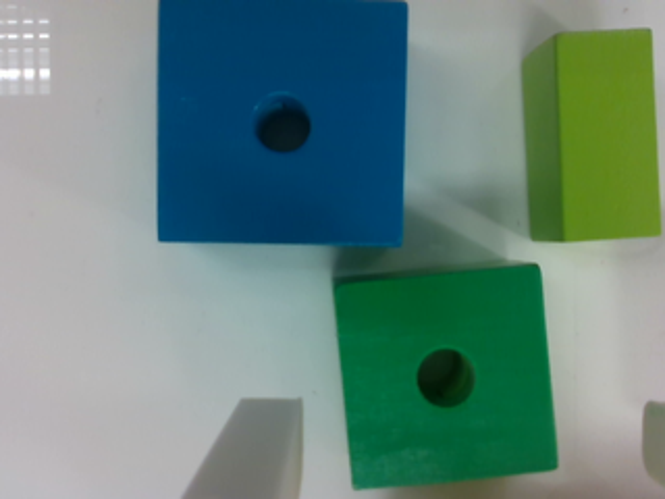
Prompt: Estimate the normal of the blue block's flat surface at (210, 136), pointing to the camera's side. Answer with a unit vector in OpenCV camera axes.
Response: (0.01, 0.04, -1.00)

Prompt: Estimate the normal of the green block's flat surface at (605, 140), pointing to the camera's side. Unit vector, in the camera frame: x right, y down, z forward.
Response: (0.00, 0.04, -1.00)

